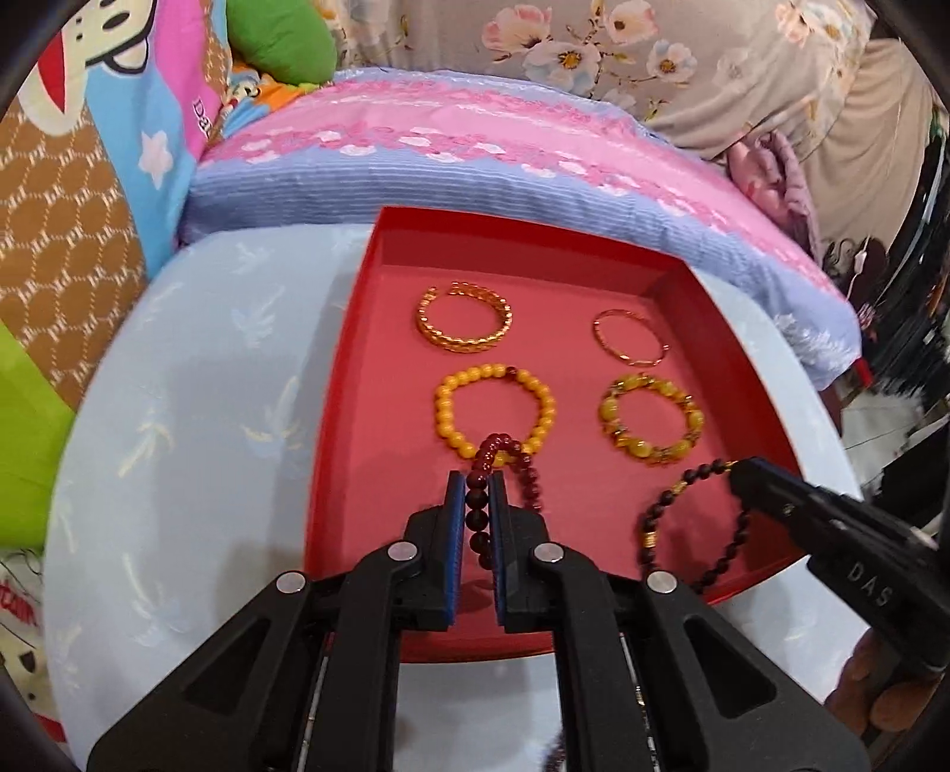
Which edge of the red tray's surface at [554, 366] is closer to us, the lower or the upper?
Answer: the lower edge
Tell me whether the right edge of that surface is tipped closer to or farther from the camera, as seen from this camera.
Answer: farther from the camera
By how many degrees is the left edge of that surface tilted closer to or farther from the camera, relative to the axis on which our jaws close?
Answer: 9° closer to the camera
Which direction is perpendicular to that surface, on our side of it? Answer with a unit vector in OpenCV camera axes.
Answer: (0.17, -0.59, -0.79)
